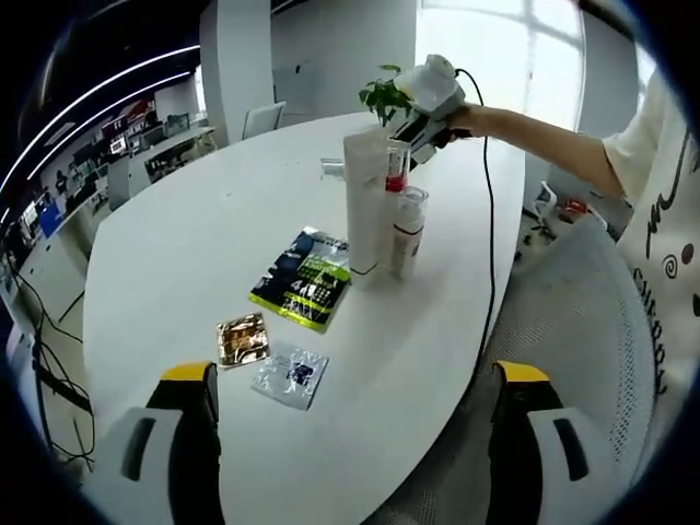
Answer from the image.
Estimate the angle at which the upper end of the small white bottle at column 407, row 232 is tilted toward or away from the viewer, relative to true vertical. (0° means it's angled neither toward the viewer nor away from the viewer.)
4° away from the viewer.
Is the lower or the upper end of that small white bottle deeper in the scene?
The lower end.
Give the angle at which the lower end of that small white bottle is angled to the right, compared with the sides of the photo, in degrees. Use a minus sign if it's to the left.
-7
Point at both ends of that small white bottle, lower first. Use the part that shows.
column 401, row 278 and column 412, row 186
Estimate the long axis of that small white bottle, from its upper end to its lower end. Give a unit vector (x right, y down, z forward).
x=0.04, y=0.76, z=0.65
